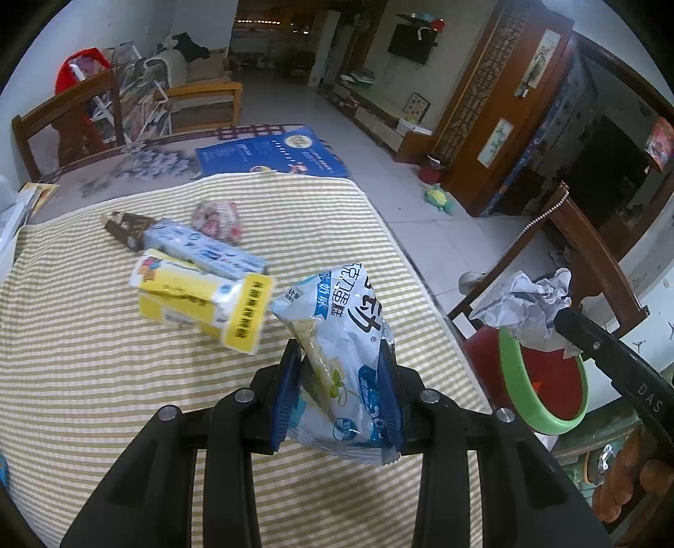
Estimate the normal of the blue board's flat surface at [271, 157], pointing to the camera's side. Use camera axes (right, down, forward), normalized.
[0.26, -0.58, -0.77]
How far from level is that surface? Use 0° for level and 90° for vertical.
1 degree
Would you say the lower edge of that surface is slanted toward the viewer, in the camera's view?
yes
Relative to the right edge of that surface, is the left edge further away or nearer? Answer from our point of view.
nearer
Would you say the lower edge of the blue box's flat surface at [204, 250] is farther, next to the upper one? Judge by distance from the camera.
no
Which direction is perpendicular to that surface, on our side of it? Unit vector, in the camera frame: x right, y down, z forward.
[0.30, -0.72, -0.62]
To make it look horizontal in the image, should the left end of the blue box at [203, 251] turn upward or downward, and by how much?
turn it downward by 23 degrees
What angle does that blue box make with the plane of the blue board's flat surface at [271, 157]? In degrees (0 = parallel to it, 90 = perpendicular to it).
1 degree
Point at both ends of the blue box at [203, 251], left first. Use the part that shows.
[142, 225] and [264, 276]
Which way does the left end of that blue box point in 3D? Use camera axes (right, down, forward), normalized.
[-0.93, -0.36, -0.02]
